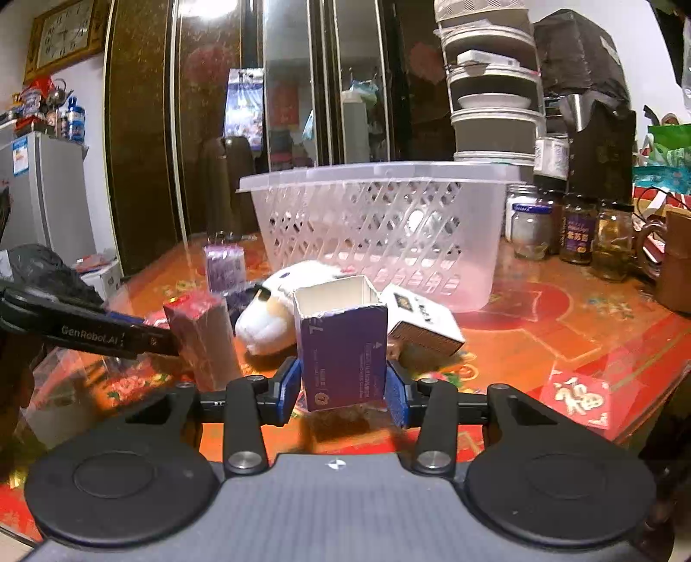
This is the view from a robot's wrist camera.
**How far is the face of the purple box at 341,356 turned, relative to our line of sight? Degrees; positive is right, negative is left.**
8

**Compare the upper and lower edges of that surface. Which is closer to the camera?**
Upper

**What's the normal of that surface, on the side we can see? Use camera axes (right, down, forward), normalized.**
[0.14, 0.24, -0.96]

